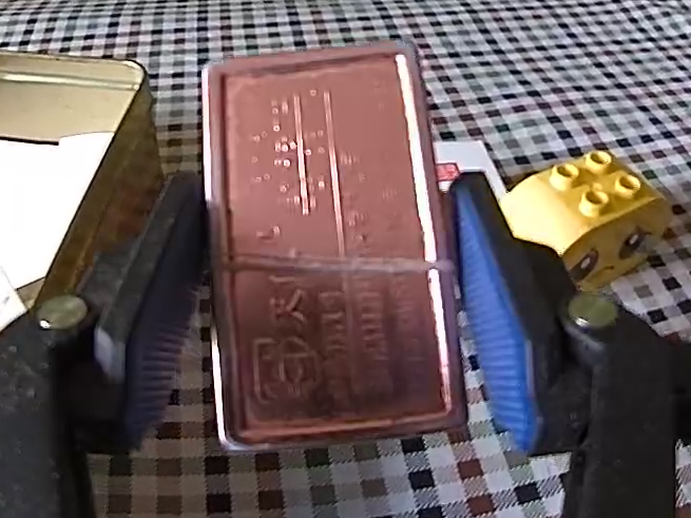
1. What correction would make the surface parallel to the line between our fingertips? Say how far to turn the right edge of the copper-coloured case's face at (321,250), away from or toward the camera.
turn it 3 deg away from the camera
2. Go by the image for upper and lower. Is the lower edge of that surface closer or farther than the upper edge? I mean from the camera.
closer
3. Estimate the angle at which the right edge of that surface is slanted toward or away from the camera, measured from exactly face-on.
2 deg toward the camera
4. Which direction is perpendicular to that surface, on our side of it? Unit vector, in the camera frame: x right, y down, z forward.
(0.00, -0.16, -0.99)
